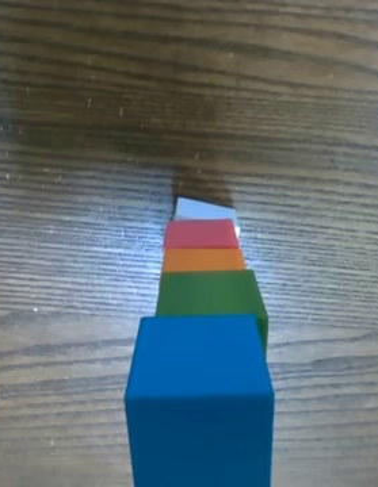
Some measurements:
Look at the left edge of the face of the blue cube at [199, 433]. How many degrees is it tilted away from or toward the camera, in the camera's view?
away from the camera by 1 degree

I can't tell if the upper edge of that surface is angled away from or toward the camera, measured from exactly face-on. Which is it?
toward the camera

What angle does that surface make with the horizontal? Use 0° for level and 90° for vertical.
4 degrees

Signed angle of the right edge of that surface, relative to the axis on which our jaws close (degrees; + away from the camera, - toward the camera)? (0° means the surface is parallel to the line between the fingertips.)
0

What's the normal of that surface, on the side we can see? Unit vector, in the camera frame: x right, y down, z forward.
x=-0.04, y=0.27, z=-0.96

